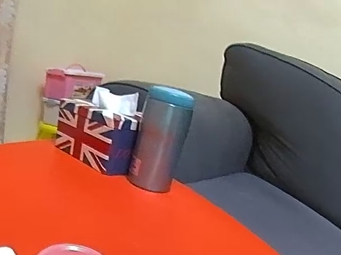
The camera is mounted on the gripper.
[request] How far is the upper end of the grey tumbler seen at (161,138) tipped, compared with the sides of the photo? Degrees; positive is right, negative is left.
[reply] 16
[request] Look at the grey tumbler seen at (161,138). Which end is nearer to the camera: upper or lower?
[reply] Upper.
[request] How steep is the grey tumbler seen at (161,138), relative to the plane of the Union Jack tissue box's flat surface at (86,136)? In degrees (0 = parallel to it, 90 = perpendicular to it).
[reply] 2°.
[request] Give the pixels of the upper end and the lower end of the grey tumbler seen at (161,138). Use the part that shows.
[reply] (175,89) and (147,189)
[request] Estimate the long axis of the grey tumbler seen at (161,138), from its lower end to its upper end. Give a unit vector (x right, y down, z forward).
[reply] x=0.28, y=-0.95, z=-0.15
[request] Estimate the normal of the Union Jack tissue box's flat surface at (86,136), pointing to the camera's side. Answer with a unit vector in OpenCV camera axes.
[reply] x=-0.69, y=-0.06, z=-0.72
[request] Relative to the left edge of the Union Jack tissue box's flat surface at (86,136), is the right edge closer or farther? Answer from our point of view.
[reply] Closer.
